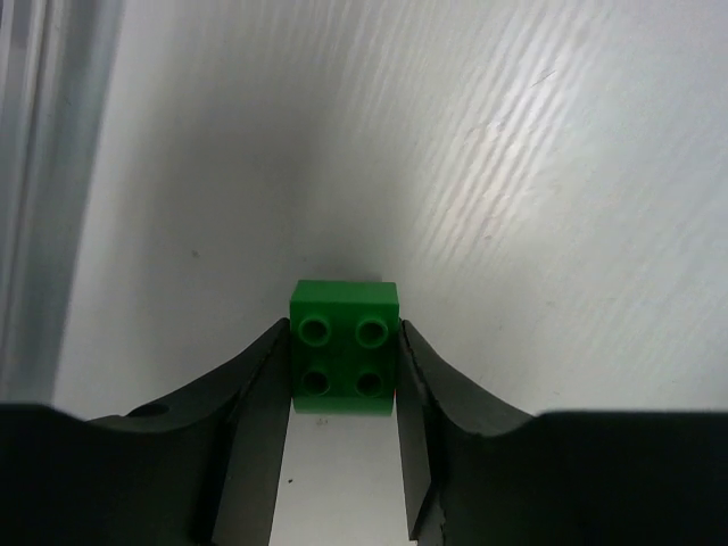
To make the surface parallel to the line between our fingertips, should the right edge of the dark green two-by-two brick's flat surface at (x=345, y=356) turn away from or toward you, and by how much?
turn it away from me by 1 degree
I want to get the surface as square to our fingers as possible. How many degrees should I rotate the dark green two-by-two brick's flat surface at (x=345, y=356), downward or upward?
turn it down by 36 degrees
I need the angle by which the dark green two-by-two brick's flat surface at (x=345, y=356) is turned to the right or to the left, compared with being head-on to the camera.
left by 4 degrees
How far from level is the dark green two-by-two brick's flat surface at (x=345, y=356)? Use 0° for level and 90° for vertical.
4 degrees
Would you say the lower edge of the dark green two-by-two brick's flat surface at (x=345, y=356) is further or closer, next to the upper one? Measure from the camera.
further
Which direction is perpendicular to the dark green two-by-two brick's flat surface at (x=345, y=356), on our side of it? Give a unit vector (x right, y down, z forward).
x=-0.02, y=0.24, z=-0.97
